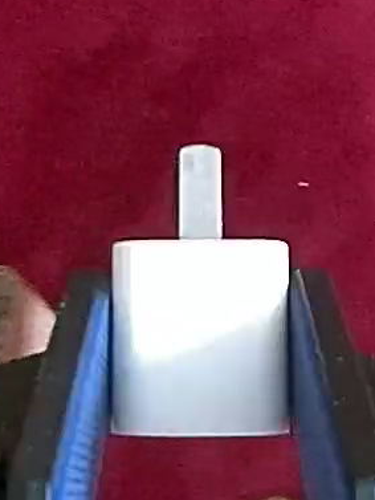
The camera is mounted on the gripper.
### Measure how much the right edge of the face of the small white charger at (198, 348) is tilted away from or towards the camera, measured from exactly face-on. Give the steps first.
Normal (right, down, forward): (0.04, 0.04, -1.00)
Result: 3 deg away.

